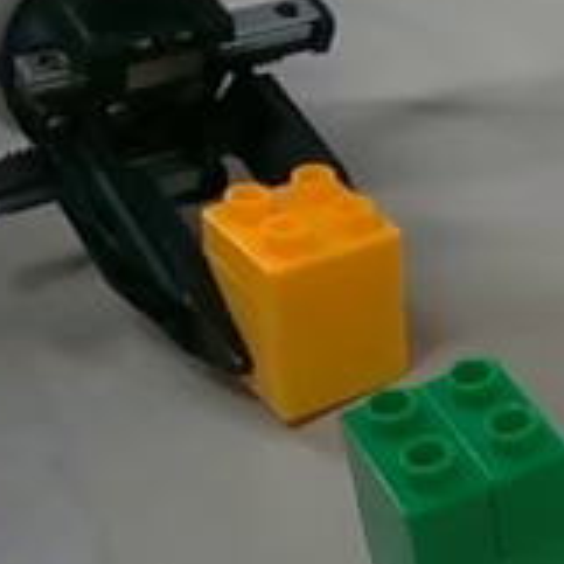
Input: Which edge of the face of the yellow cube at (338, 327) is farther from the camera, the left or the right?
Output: the right edge
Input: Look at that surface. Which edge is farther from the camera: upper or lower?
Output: the lower edge
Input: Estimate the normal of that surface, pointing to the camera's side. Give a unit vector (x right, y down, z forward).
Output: x=0.36, y=0.48, z=-0.80
